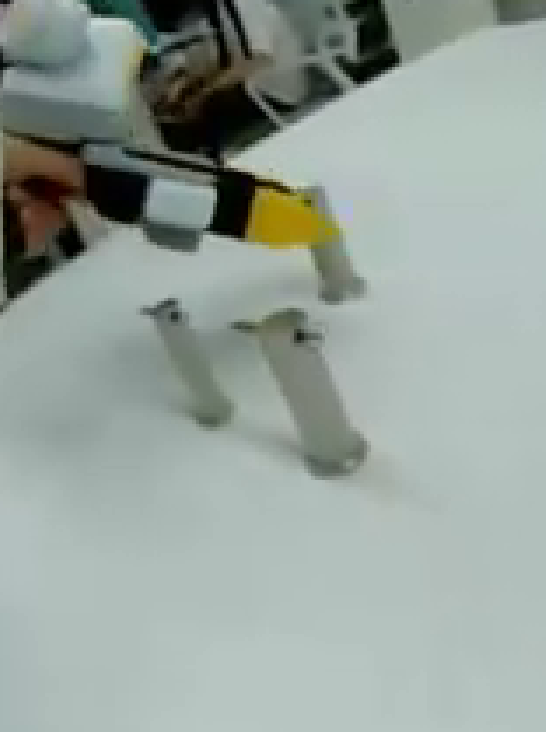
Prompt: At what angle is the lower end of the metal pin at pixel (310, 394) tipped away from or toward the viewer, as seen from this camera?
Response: away from the viewer by 31°

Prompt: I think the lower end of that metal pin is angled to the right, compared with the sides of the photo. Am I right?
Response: yes

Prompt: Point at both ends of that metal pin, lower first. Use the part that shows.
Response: (345, 474) and (277, 313)

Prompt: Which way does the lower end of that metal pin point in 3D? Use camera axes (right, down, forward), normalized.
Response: (0.36, 0.81, 0.46)

